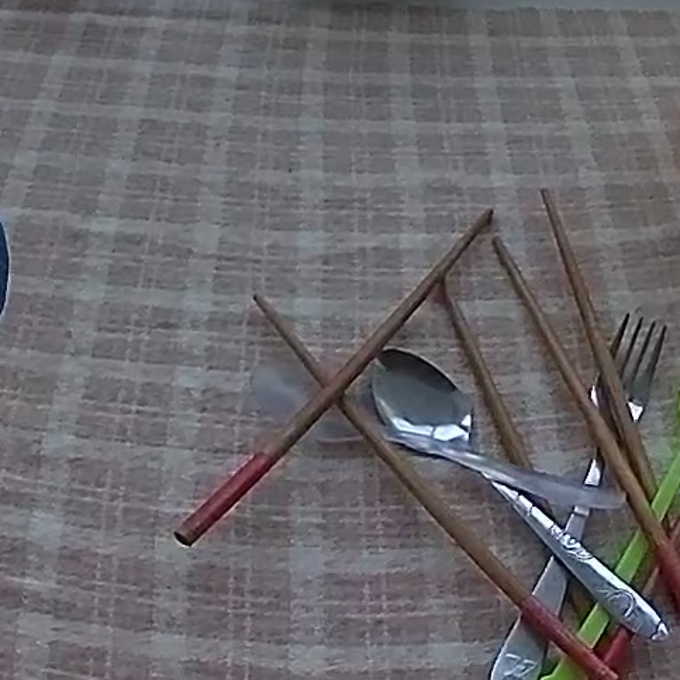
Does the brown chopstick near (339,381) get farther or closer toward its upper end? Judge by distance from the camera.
Farther
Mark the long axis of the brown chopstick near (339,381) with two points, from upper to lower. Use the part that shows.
(490,210) and (180,541)
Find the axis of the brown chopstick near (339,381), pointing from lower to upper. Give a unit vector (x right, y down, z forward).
(0.58, -0.62, 0.53)
